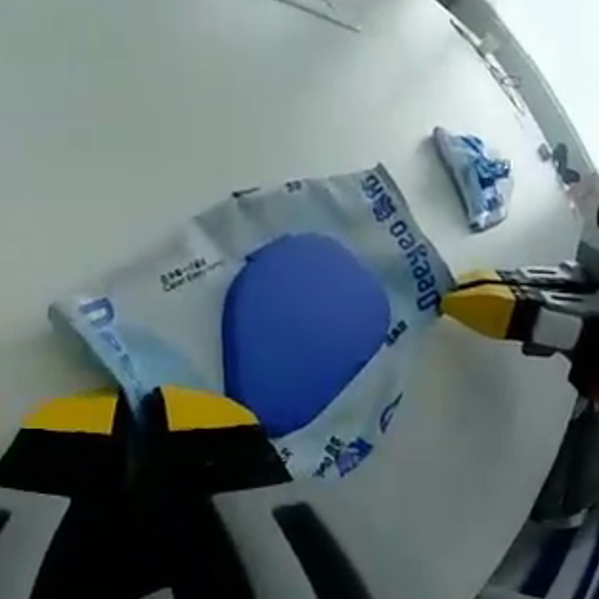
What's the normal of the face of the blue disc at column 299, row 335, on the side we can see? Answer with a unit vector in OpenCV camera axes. [0.63, -0.26, -0.73]
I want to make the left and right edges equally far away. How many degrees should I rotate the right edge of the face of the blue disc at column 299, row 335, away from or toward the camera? turn it toward the camera by 40°
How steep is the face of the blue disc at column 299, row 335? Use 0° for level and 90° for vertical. 2°
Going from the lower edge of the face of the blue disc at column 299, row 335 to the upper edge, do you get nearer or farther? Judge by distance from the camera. farther
